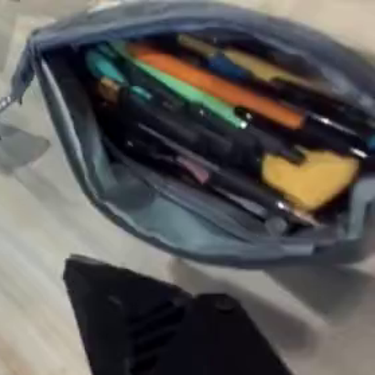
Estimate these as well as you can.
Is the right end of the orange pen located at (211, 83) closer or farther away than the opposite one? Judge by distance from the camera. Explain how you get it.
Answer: Ends: right (304, 124); left (127, 46)
Axis, left to right (right, down, forward): x=0.76, y=0.53, z=-0.39
Result: closer
